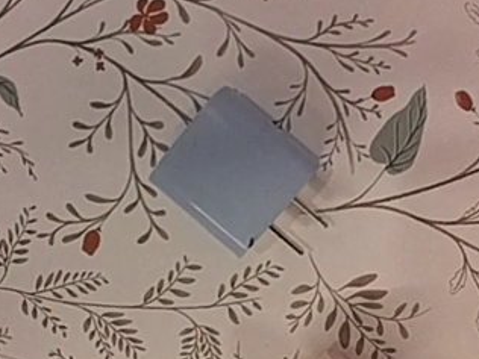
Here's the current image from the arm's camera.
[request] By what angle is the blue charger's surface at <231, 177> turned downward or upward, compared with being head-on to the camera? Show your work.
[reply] Normal (right, down, forward): [-0.15, 0.06, -0.99]
Result: Down by 3°.
